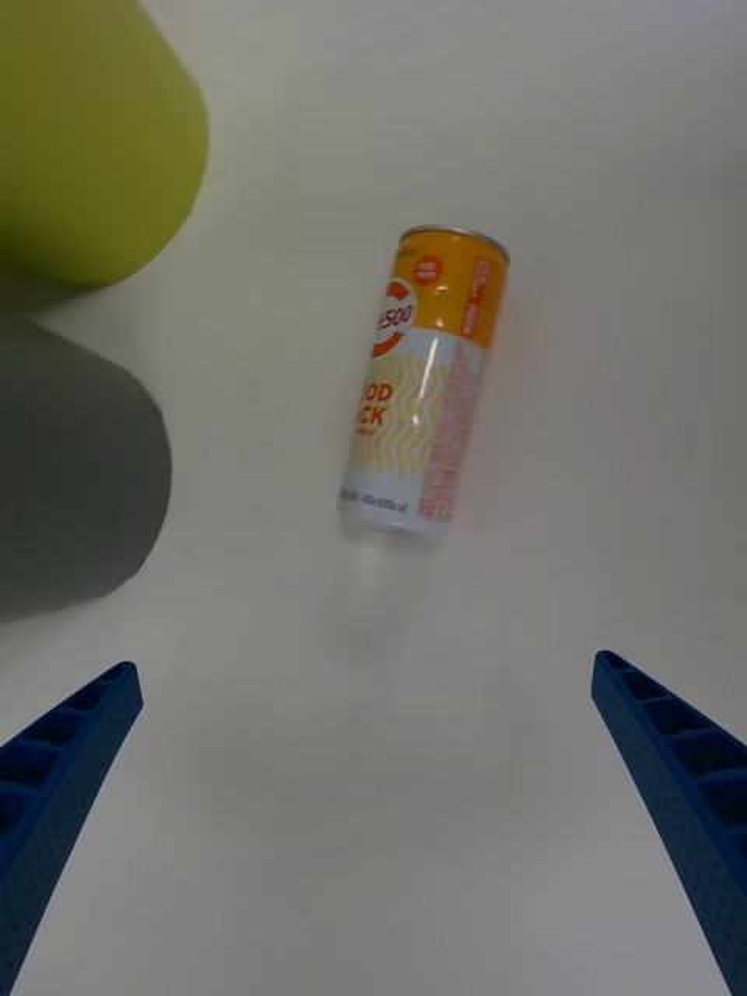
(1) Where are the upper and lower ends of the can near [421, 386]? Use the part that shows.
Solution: [453, 227] and [391, 532]
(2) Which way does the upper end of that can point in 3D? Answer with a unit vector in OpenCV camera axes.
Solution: x=0.20, y=-0.98, z=0.00
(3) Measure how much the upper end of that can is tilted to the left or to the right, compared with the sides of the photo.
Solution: 11 degrees right
